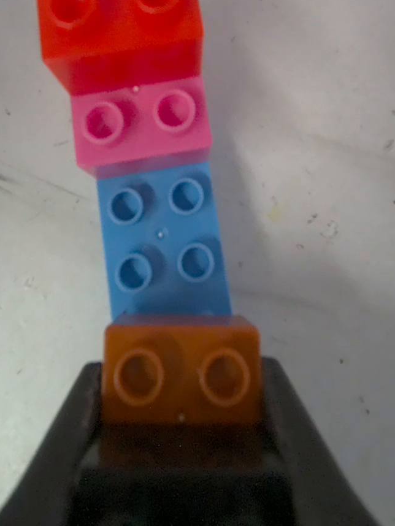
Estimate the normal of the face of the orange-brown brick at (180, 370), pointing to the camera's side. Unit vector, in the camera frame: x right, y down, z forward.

[0.01, 0.11, -0.99]

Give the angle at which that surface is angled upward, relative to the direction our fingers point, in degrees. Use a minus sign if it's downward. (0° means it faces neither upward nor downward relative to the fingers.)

35

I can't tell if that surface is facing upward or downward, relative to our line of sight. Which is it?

down

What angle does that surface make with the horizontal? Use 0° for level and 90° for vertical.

3°

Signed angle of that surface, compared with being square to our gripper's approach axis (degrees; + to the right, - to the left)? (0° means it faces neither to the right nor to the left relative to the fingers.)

-3

